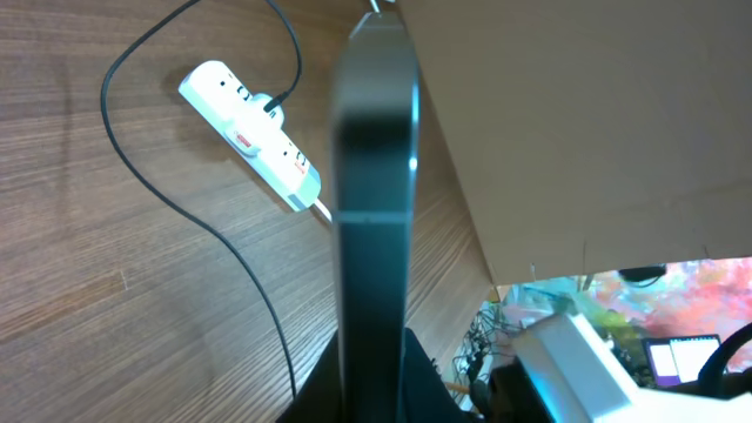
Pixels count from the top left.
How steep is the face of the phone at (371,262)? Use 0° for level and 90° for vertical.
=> 65°.
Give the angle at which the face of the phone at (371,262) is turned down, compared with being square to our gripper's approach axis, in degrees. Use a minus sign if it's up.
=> 0
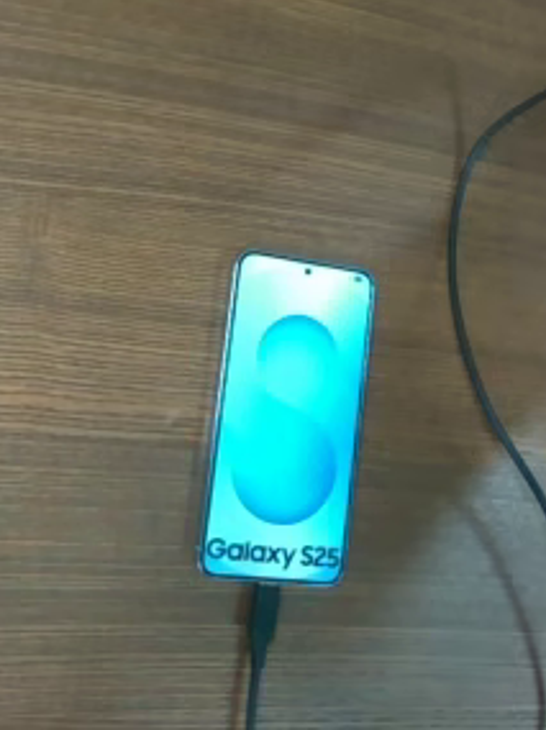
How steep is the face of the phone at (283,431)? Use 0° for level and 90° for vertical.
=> 3°.
